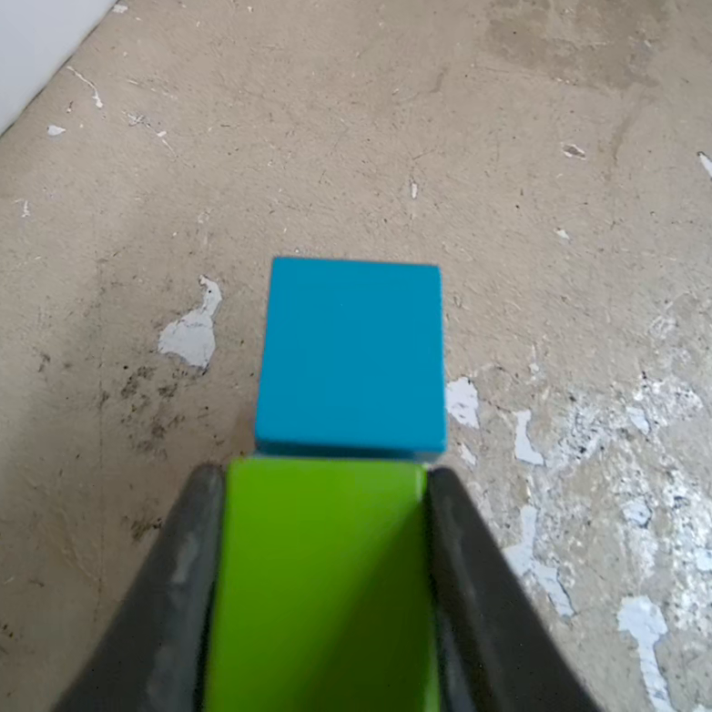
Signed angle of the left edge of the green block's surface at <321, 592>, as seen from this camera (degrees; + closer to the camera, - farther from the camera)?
1

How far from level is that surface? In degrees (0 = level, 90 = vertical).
3°.

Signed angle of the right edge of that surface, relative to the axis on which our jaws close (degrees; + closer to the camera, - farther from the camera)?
0

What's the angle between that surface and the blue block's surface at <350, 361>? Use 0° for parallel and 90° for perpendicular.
3°.

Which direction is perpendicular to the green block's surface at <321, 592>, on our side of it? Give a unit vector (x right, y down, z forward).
(0.06, -0.23, -0.97)

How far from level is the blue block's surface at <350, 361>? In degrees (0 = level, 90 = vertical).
1°.

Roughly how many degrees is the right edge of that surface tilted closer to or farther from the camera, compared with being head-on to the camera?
2° farther.

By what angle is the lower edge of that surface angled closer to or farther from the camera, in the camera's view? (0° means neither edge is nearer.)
16° closer.

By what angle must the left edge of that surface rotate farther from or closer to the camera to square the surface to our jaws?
Turn it 1° closer to the camera.

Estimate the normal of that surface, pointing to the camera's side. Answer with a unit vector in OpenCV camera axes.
(0.05, -0.28, -0.96)

